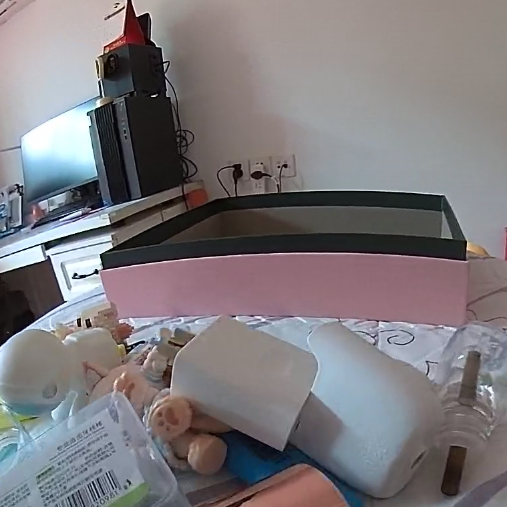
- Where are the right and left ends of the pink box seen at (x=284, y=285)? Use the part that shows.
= (x=468, y=296) and (x=101, y=296)
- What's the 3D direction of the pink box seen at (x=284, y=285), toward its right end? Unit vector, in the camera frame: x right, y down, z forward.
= x=0.93, y=-0.03, z=-0.37
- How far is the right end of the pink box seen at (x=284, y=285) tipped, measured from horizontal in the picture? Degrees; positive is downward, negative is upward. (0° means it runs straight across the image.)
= 0
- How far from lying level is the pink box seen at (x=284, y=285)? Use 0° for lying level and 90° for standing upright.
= 0°
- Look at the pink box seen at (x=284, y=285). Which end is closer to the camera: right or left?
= right
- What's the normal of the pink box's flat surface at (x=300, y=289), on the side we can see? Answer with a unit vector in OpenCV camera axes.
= x=-0.35, y=0.27, z=-0.90
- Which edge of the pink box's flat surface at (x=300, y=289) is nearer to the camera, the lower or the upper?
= upper
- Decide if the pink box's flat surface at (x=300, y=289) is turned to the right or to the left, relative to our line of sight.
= left
